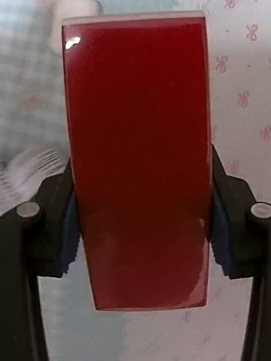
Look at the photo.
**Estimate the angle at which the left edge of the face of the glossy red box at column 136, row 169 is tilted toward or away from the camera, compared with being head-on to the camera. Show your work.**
Normal (right, down, forward): [-0.07, 0.36, -0.93]
Result: away by 4°

